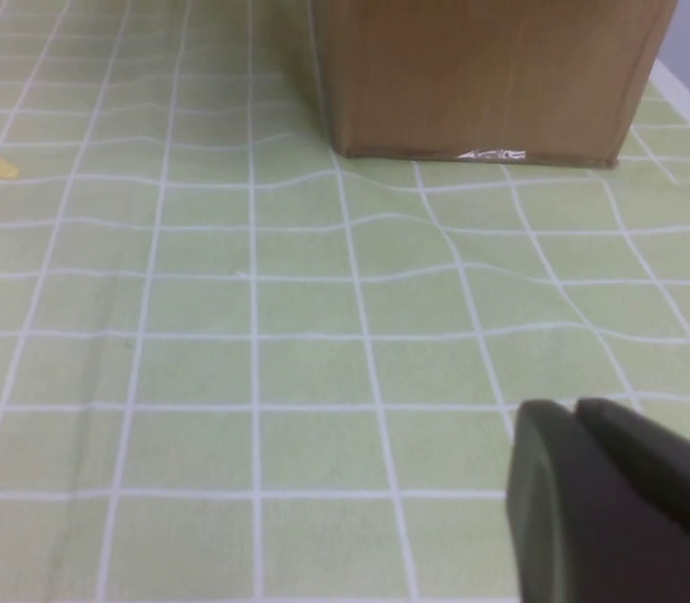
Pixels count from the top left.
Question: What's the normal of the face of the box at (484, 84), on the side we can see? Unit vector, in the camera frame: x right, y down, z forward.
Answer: [0.03, 0.64, -0.77]

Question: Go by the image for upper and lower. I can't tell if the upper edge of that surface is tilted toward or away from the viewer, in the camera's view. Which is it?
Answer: Toward the viewer.

